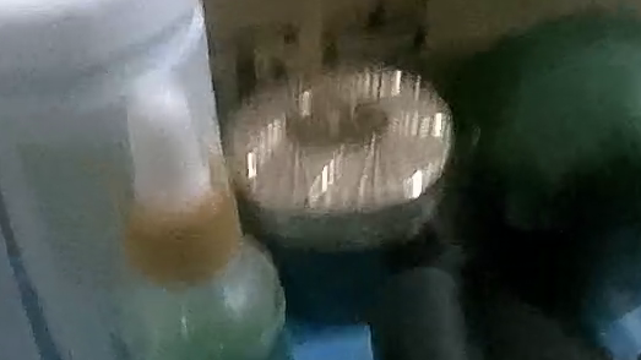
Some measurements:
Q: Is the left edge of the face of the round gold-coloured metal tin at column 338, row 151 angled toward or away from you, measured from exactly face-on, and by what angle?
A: 0°
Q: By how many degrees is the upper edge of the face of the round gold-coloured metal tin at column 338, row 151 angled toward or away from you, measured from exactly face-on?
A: 45° away
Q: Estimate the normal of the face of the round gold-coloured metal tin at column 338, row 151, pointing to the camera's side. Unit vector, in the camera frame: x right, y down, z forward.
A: (-0.01, -0.68, -0.73)
